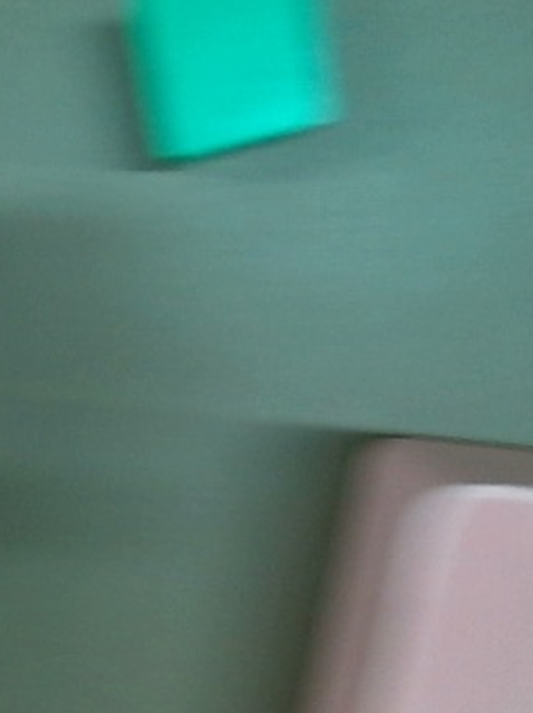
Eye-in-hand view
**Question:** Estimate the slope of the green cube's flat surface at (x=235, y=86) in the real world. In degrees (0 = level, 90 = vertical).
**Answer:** 5 degrees

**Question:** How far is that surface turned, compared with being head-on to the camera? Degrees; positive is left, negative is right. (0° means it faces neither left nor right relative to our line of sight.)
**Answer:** -5

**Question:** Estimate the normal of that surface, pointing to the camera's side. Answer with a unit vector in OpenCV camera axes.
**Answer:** (0.12, 0.24, -0.96)

